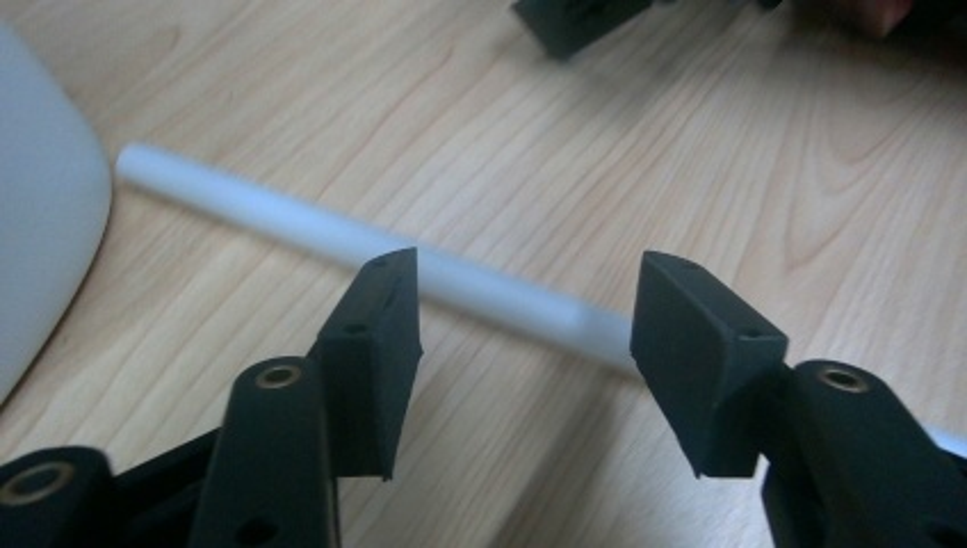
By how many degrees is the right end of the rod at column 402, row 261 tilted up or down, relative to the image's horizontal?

20 degrees down

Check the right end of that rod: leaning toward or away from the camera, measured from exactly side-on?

toward

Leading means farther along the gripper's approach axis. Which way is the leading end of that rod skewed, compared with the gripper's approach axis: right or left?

left

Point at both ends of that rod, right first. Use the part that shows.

column 643, row 349 and column 117, row 158

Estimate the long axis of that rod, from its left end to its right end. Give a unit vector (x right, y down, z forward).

[0.93, 0.33, -0.16]

